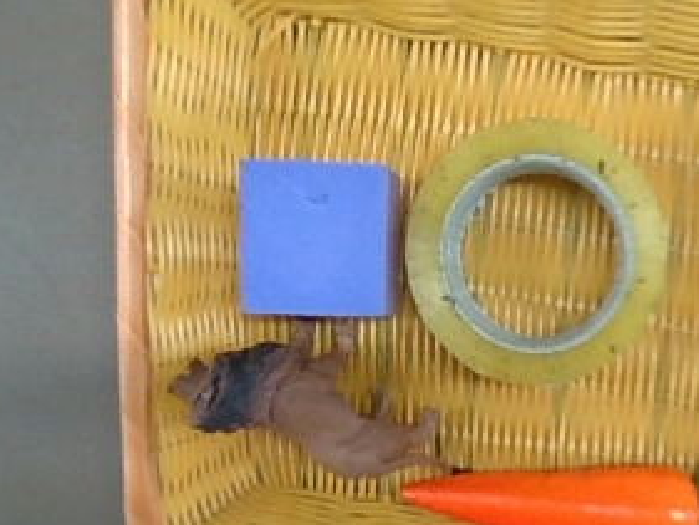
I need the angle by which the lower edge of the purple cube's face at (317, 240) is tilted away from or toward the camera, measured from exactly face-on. Toward by 3°.
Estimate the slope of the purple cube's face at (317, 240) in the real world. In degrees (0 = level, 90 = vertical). 4°.
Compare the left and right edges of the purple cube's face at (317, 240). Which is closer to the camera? Right.
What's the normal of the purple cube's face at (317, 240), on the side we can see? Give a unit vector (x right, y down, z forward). x=-0.17, y=-0.03, z=-0.98
